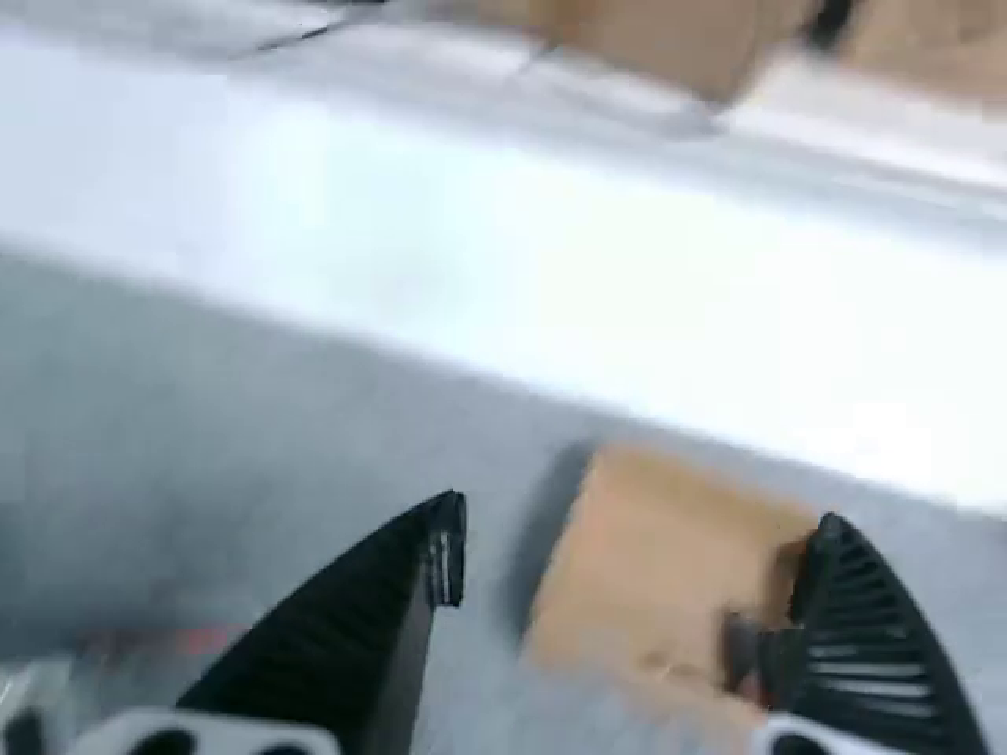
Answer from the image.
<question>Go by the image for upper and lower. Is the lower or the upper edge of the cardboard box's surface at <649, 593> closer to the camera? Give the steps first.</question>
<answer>Normal (right, down, forward): (0.10, -0.72, -0.69)
Result: Lower</answer>
